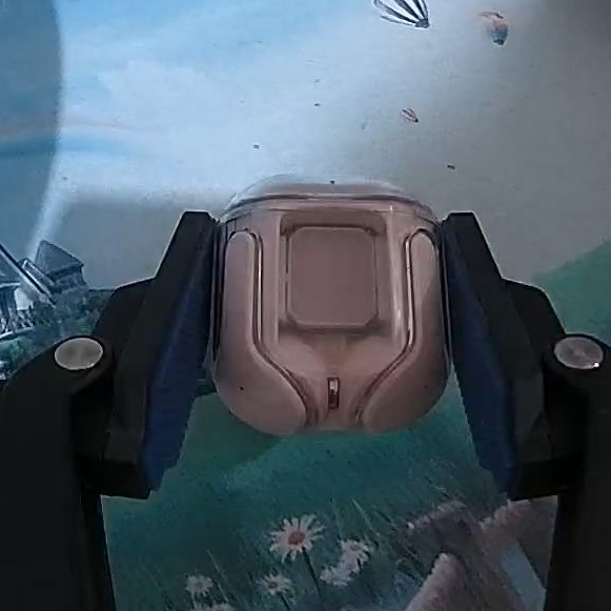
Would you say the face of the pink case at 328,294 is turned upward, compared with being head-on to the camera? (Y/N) Y
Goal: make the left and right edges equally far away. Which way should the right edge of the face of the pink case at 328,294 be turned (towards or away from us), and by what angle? turn it 4 degrees towards us
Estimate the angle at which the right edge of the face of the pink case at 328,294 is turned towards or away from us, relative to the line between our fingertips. 3 degrees away from us
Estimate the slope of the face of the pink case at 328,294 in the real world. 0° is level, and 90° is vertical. 5 degrees
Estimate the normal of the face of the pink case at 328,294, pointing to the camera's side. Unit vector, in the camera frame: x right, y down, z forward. (0.04, -0.21, -0.98)
